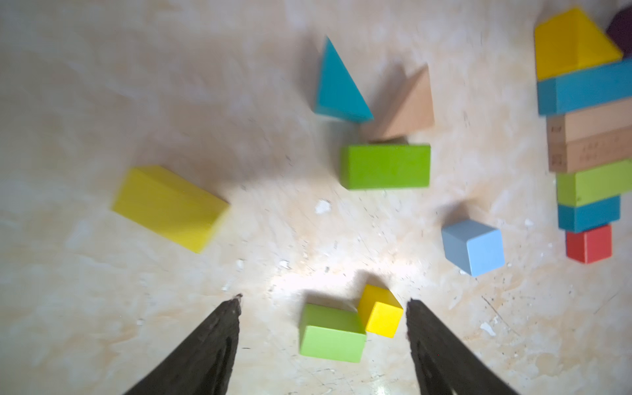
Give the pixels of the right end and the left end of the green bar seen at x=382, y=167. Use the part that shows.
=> x=430, y=165 and x=340, y=169
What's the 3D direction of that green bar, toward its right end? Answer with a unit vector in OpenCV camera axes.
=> x=0.99, y=-0.05, z=0.11
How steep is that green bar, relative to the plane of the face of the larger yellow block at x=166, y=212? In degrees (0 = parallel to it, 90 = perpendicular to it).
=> 1 deg
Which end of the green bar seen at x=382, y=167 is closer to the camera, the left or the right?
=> left
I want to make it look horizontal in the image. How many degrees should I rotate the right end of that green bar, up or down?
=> turn it 2 deg down
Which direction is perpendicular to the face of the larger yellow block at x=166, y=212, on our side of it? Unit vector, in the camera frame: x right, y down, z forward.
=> x=0.12, y=0.17, z=-0.98
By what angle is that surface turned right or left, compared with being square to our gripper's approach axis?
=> 8 deg right
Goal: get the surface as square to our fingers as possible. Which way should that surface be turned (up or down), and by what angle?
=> turn it 19 deg down
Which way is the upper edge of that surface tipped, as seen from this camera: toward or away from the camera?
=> toward
